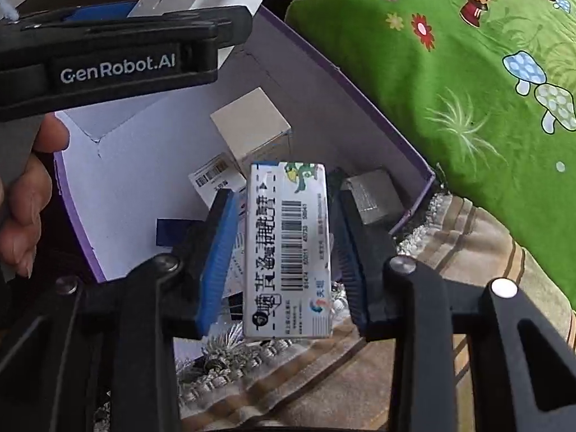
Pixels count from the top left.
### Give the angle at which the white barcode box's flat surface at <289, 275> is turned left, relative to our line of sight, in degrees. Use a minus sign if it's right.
-4

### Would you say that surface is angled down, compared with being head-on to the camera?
No.

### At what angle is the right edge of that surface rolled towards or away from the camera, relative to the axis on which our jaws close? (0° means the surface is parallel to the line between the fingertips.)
3 deg away from the camera.

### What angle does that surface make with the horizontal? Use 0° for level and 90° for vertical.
7 deg.

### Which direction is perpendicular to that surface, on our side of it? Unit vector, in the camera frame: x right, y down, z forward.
x=0.06, y=-0.33, z=-0.94

